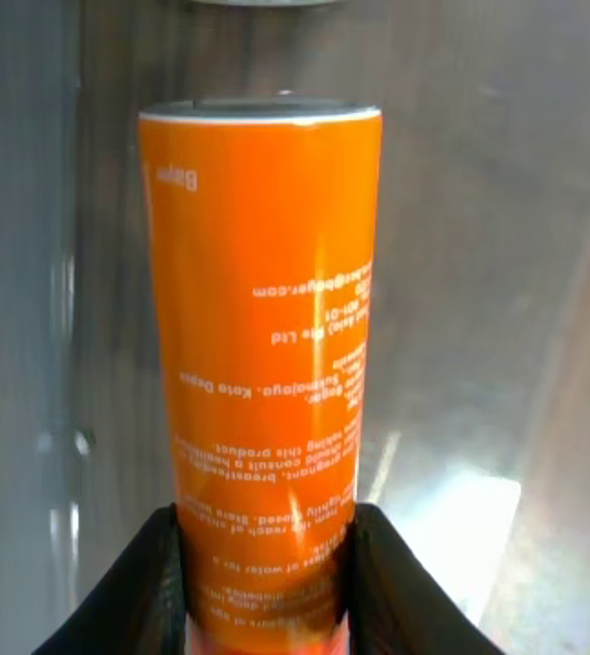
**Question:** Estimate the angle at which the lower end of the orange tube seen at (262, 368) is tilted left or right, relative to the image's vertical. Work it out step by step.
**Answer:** Ends: lower (273, 652); upper (251, 99)
Result: right by 2 degrees

